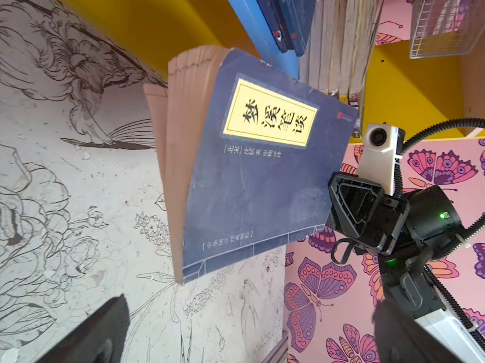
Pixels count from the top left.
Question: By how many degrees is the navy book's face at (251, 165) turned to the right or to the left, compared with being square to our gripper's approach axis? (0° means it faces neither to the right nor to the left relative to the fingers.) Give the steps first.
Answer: Normal (right, down, forward): (0.67, 0.34, -0.66)
Fingers: (0.01, -0.48, 0.87)
Result: 43° right

